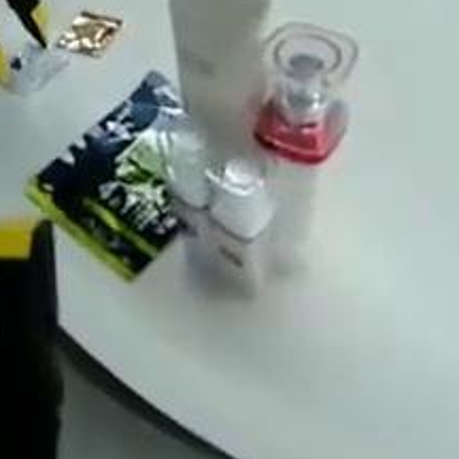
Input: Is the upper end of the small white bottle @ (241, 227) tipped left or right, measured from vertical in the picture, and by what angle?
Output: Left by 4 deg.
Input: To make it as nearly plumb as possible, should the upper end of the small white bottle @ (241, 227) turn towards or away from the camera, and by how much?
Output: Turn it towards the camera by 4 deg.
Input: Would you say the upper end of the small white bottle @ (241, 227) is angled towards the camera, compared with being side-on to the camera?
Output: Yes.
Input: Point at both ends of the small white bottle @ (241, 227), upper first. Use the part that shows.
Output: (237, 160) and (247, 294)
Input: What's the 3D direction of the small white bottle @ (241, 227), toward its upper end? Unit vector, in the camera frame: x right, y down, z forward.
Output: x=-0.05, y=-0.54, z=-0.84
